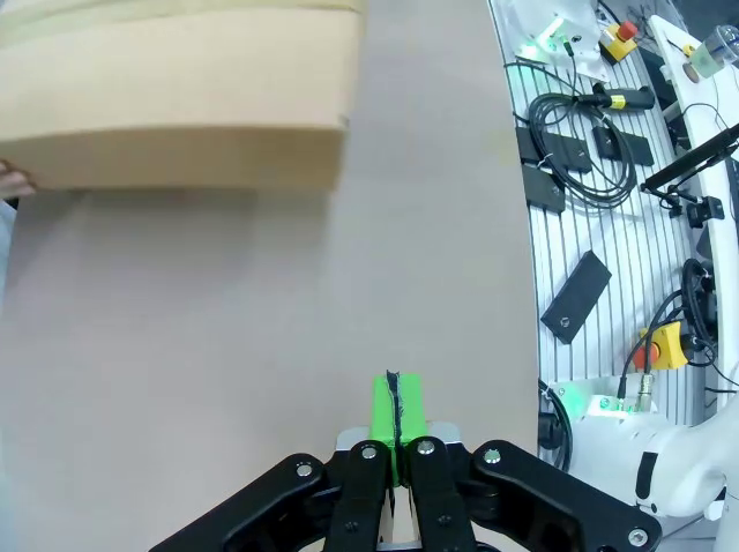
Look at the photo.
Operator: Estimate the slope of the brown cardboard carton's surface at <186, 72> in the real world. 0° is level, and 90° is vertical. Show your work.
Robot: Normal (right, down, forward): [0.10, -0.12, -0.99]
Up: [0.16, -0.20, -0.97]
Result: 6 degrees
